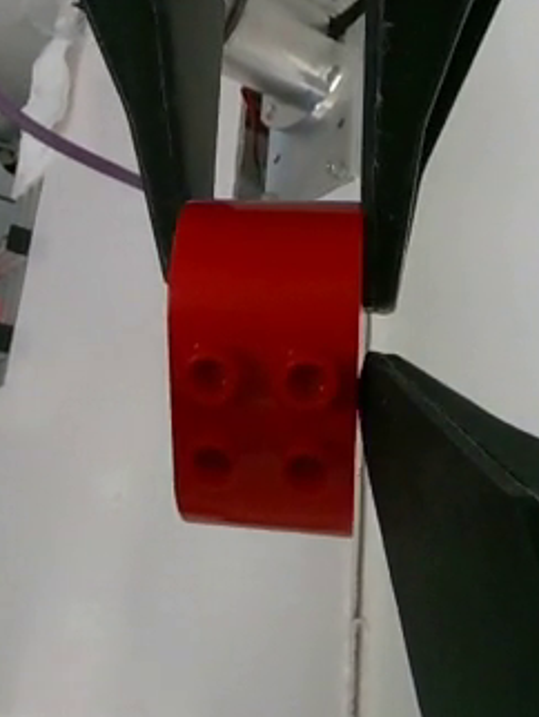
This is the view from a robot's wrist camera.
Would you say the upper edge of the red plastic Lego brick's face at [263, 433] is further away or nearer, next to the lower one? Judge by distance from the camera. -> Nearer
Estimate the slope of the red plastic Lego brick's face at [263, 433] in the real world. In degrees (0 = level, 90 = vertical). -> 58 degrees
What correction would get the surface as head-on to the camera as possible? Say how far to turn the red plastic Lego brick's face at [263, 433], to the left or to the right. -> Turn it to the right by 9 degrees
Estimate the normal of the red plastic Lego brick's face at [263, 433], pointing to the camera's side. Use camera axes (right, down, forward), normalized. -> [-0.12, 0.42, -0.90]
